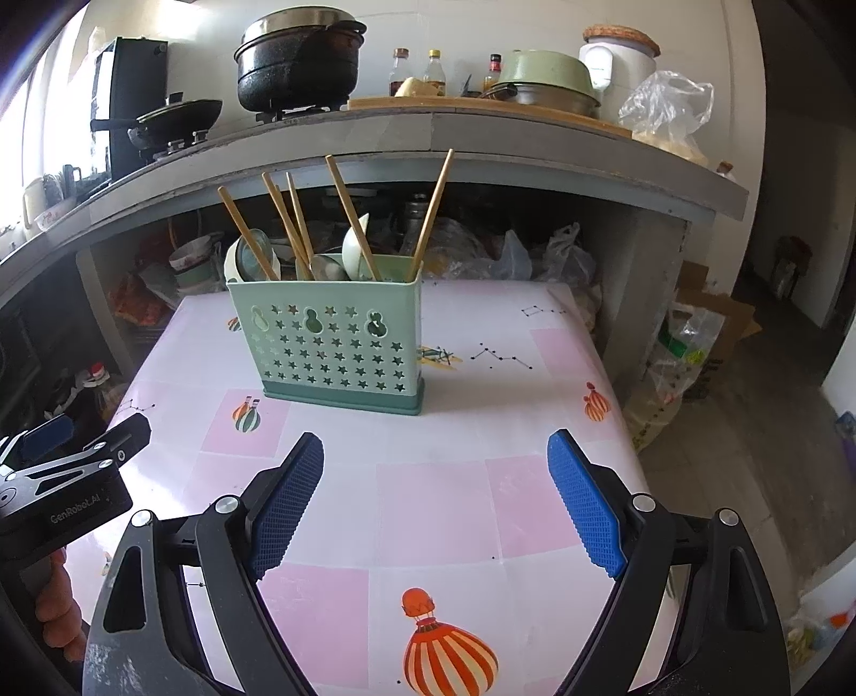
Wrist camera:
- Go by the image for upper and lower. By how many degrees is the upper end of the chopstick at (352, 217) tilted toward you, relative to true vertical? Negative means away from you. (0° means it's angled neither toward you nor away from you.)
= 8
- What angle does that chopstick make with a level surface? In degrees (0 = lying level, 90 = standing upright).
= 72°
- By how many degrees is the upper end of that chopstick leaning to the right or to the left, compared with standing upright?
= 16° to the left
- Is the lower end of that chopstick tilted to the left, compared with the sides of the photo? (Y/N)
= N
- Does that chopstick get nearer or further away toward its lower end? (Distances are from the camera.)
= Further away
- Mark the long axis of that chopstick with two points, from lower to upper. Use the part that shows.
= (378, 280) and (328, 155)
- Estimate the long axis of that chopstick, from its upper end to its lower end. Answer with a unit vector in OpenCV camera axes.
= (0.23, 0.65, 0.73)
